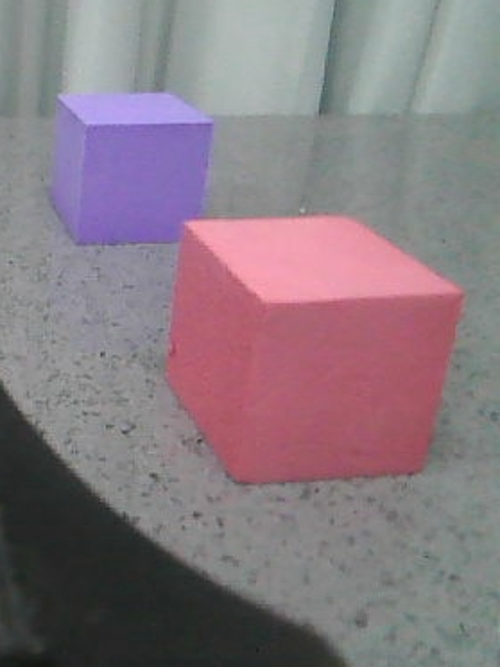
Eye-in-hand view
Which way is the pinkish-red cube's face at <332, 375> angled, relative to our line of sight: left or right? Right
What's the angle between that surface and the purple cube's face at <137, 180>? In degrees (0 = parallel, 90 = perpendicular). 1°
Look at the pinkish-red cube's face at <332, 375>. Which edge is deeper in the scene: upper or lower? The lower edge
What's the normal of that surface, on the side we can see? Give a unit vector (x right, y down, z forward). (0.41, 0.45, -0.79)
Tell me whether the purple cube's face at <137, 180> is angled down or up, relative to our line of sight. Down
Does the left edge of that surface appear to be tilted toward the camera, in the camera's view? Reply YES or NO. YES
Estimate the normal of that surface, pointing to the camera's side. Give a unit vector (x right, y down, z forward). (0.39, 0.46, -0.80)
